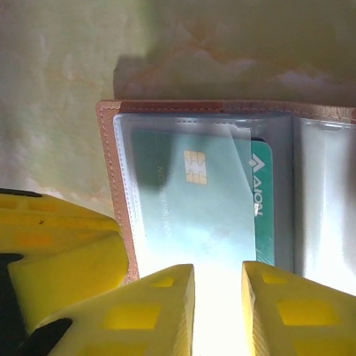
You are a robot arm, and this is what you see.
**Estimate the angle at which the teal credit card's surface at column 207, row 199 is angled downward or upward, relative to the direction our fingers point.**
7° upward

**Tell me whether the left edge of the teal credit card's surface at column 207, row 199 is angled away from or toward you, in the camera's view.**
away from me

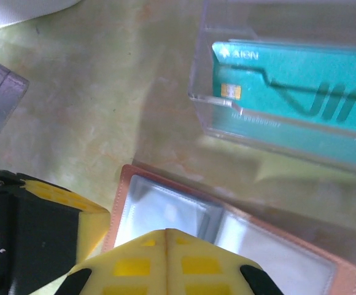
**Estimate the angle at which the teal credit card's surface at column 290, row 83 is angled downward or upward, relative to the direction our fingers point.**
22° downward

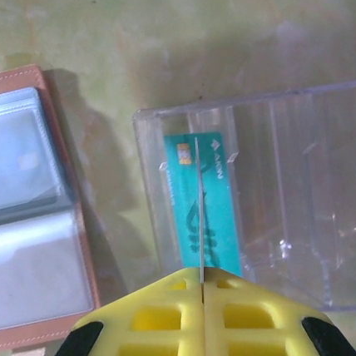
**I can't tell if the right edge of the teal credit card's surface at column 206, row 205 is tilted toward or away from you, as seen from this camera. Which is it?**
toward me

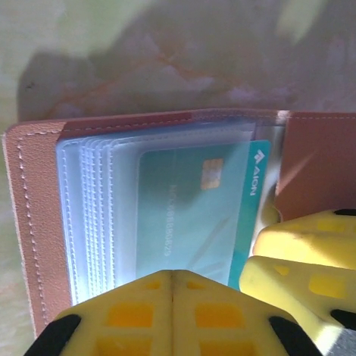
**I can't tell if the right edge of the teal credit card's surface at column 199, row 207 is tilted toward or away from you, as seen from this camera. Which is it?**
away from me

